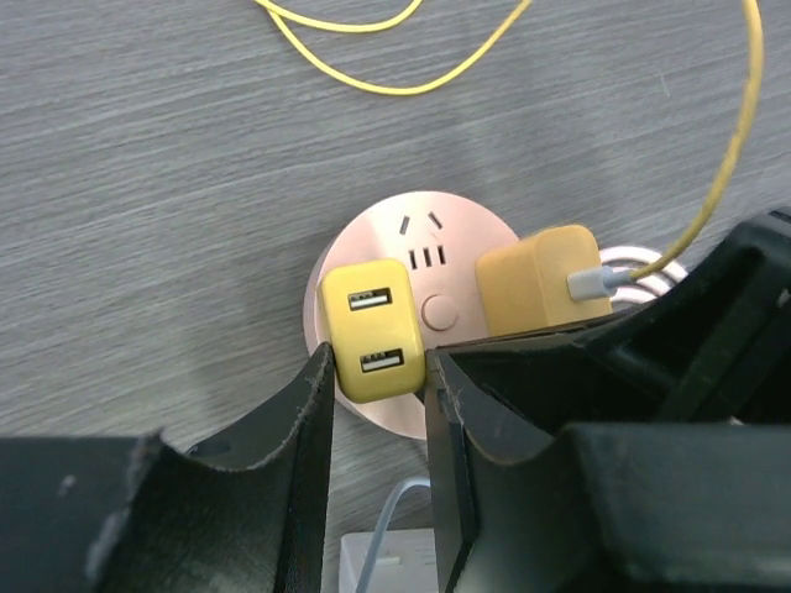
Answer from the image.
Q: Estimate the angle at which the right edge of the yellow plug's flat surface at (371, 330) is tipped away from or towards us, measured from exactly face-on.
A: away from us by 8°
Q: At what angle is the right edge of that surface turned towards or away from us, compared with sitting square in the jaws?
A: away from us by 10°
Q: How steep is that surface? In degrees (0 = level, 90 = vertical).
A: 3°
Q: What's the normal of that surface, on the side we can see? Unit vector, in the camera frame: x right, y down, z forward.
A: (0.18, -0.07, -0.98)
